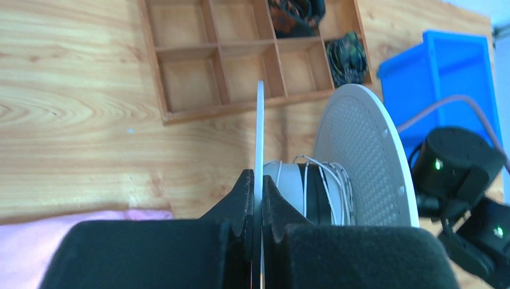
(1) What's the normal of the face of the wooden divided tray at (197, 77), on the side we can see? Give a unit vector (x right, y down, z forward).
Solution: x=0.34, y=-0.09, z=-0.94
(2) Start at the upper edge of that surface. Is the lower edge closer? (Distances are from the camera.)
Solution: yes
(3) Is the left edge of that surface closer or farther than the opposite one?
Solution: closer
